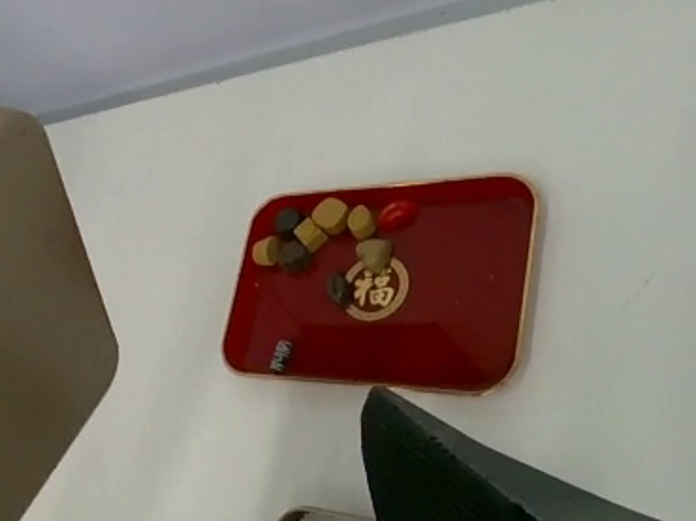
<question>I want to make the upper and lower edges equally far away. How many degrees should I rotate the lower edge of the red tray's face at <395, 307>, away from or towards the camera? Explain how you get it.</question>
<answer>Normal (right, down, forward): [-0.41, -0.41, -0.81]
Result: turn it 23 degrees away from the camera</answer>
